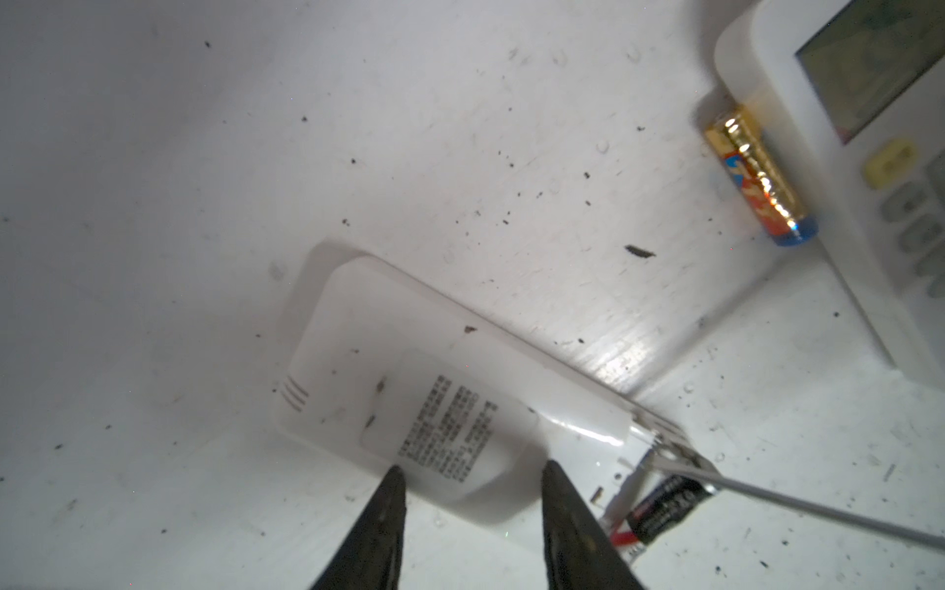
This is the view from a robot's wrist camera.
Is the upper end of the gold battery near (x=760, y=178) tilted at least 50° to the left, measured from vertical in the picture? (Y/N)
N
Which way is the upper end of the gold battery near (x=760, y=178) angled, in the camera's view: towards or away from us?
Towards
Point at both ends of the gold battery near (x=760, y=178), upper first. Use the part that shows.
(x=721, y=117) and (x=801, y=243)
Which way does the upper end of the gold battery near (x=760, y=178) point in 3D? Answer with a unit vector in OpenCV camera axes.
x=-0.66, y=-0.73, z=-0.17
